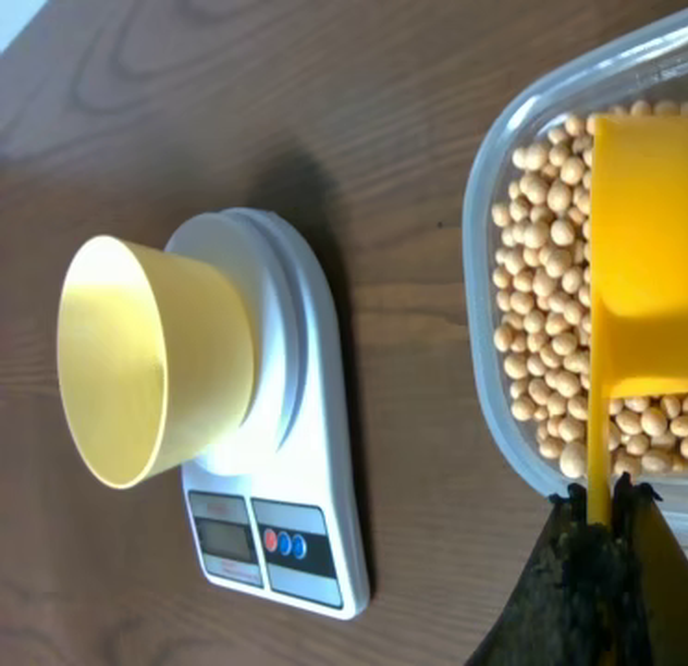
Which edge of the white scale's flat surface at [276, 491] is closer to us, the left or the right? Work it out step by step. Normal (right, down, forward): [-0.79, 0.16, -0.59]
Result: Right
